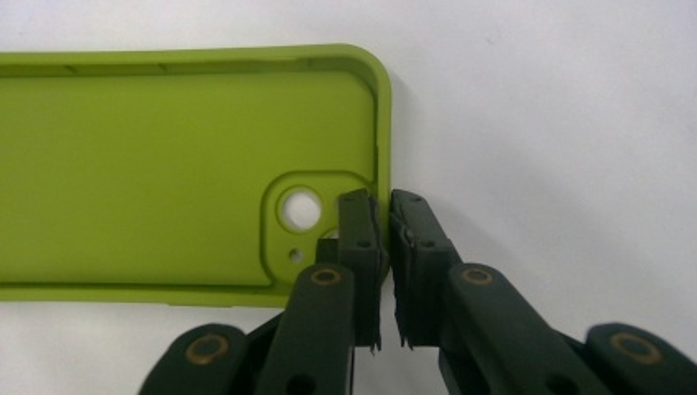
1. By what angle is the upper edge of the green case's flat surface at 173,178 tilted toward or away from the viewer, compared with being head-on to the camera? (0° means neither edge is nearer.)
4° away
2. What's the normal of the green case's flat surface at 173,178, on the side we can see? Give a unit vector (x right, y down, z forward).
x=-0.04, y=-0.02, z=-1.00
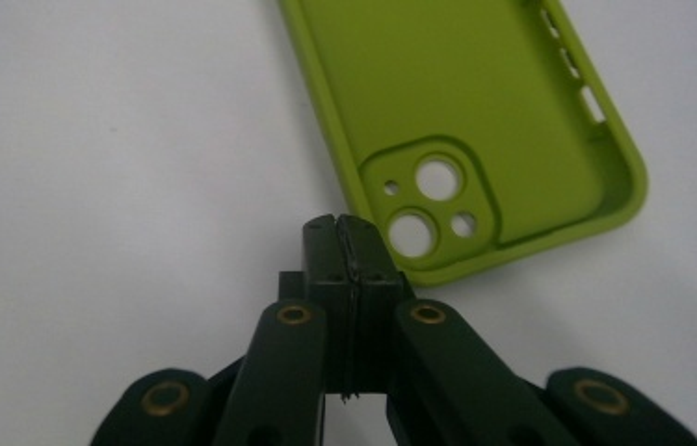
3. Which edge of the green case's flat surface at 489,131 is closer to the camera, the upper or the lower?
lower
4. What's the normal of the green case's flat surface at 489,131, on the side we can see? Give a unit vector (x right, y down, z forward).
x=0.10, y=-0.21, z=-0.97
